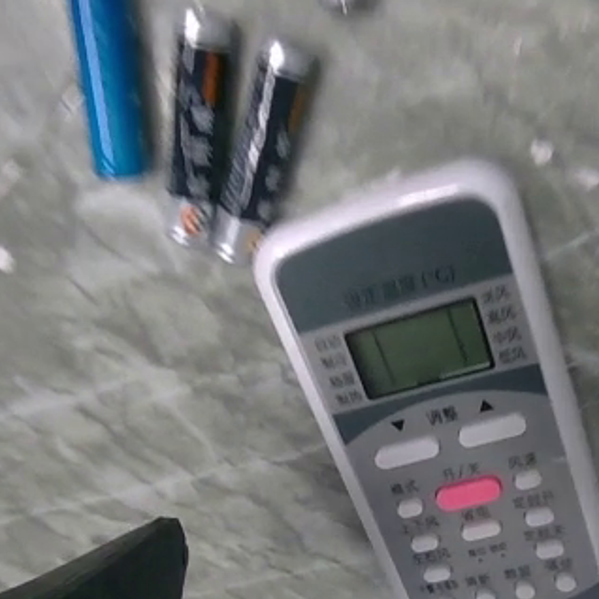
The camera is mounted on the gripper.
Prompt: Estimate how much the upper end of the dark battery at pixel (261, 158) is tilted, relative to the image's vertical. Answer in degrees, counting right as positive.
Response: 16

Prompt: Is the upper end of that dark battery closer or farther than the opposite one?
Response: Closer.

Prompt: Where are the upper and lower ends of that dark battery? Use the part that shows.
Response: (294, 46) and (230, 262)

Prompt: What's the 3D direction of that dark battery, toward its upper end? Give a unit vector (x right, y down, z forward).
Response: x=0.32, y=-0.88, z=-0.35

